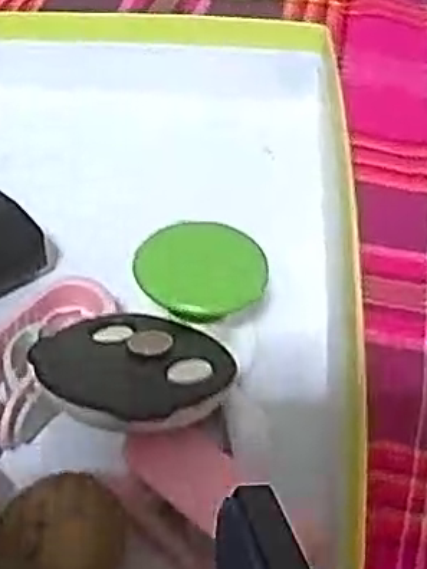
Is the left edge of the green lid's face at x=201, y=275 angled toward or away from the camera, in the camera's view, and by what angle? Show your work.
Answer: Normal (right, down, forward): (0.03, -0.69, -0.72)
Result: 2 degrees toward the camera
